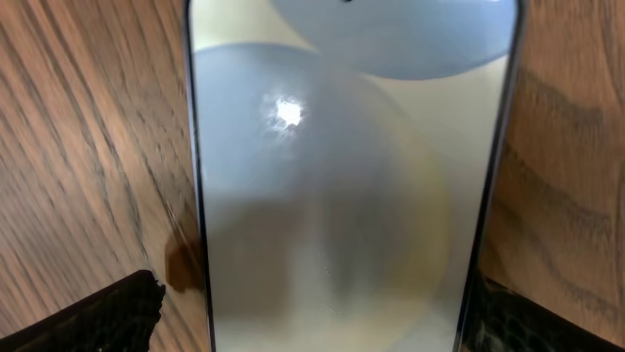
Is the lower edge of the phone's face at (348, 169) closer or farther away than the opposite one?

Farther away

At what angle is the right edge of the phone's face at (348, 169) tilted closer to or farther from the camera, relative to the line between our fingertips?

Closer by 3 degrees

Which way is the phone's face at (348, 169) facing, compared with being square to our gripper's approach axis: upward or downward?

Up

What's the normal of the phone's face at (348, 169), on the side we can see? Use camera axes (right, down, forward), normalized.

[-0.05, 0.25, -0.97]

